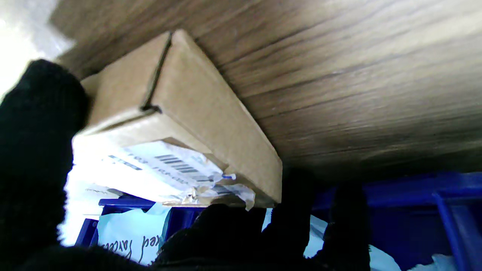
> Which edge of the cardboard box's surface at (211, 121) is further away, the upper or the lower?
upper
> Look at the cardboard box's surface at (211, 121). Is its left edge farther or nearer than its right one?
nearer
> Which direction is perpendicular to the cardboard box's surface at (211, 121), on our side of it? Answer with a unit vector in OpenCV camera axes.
x=0.87, y=-0.12, z=-0.47
